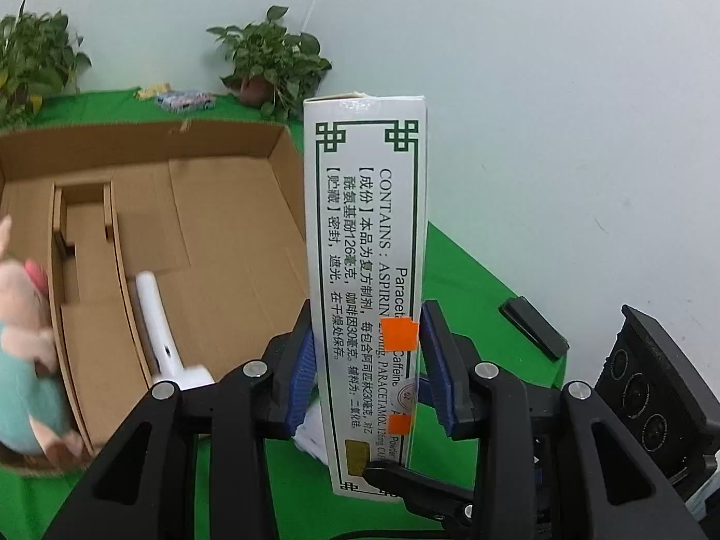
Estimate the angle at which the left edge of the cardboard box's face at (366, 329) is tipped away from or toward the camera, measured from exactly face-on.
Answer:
11 deg away.
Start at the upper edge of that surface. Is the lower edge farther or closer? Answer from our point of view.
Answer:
Farther.
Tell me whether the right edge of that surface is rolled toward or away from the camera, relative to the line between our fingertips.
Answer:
Toward.
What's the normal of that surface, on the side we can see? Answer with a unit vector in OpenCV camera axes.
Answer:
x=-0.19, y=0.29, z=-0.94
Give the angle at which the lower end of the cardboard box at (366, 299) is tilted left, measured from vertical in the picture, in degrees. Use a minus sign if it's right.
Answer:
0
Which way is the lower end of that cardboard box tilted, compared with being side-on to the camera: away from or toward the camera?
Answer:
Away.
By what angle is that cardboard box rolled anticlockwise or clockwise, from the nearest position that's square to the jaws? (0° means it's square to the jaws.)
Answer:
0 deg.
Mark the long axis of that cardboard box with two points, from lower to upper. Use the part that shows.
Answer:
(369, 499) and (366, 95)
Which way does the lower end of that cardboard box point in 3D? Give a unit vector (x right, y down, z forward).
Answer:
x=0.01, y=0.95, z=0.30
